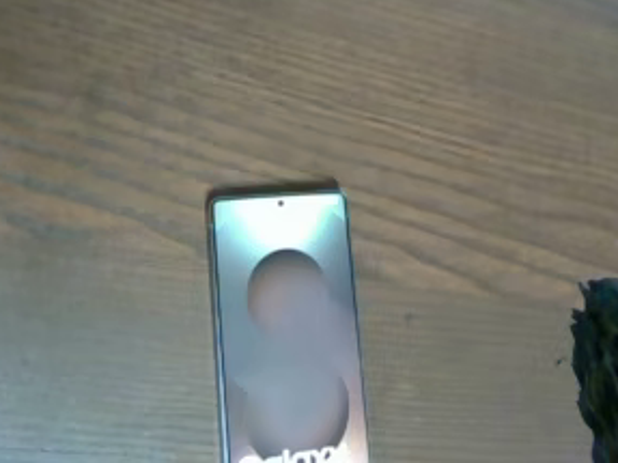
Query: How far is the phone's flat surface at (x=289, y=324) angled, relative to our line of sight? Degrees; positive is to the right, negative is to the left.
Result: 22
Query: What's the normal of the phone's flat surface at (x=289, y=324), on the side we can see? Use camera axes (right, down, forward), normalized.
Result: (0.40, 0.02, -0.91)
